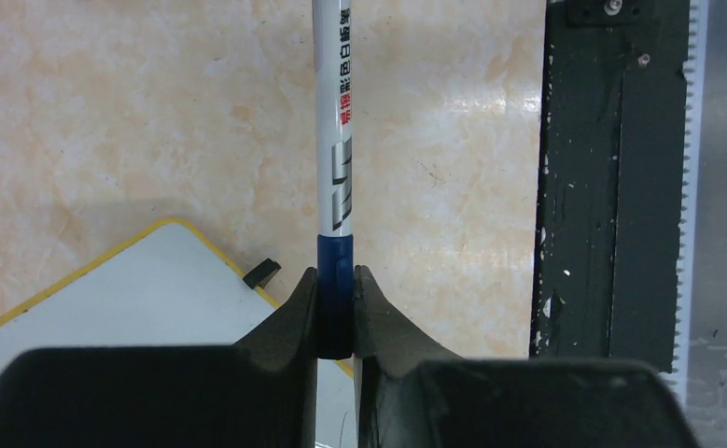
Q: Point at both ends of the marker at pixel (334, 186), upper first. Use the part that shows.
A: (332, 0) and (337, 358)
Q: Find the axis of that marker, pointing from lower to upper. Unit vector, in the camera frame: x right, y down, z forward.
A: (0.00, -0.98, -0.19)
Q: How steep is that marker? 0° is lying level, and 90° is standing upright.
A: 10°.
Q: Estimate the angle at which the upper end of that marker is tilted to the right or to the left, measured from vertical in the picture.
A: To the left by 1°.
